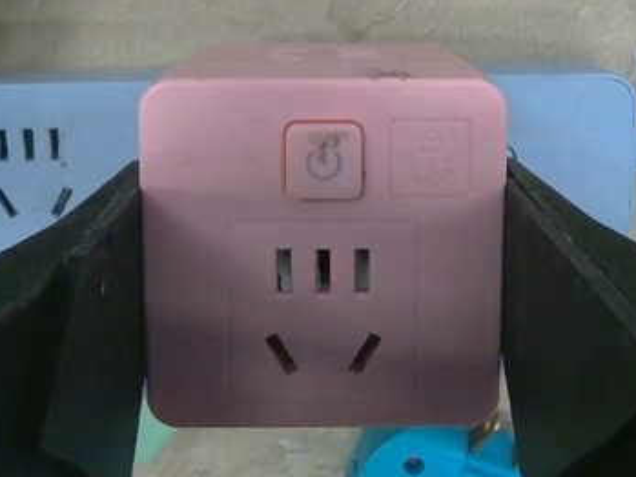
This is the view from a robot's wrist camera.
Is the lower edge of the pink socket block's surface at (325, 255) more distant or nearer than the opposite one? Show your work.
Normal (right, down, forward): [-0.01, 0.31, -0.95]
Result: More distant

